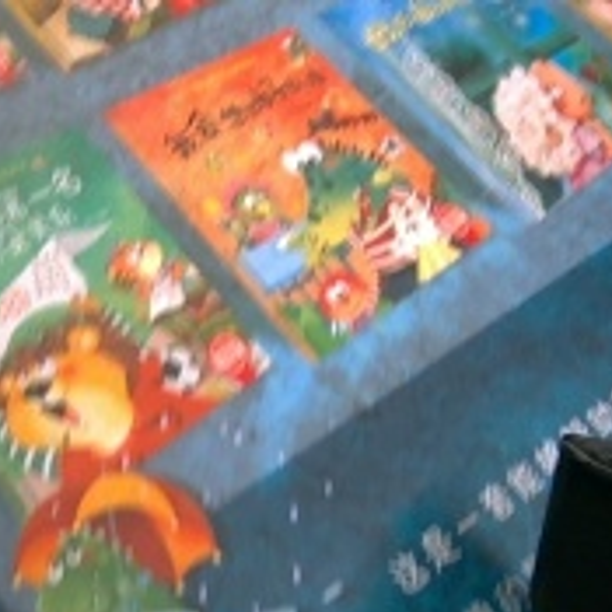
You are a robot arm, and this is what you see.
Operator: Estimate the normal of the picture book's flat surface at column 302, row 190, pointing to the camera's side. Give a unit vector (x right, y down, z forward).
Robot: (0.31, -0.51, -0.80)
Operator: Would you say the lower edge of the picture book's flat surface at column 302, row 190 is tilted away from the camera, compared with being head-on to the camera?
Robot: No.
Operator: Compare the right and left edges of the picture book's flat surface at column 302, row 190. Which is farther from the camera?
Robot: Right.
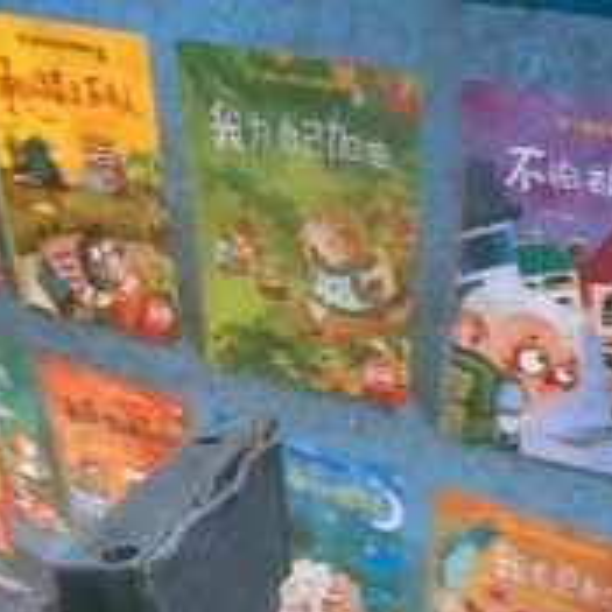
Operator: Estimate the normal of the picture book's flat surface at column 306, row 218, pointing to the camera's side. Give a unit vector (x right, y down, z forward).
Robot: (-0.55, 0.26, -0.80)
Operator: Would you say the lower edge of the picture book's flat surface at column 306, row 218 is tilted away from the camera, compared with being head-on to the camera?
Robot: Yes.
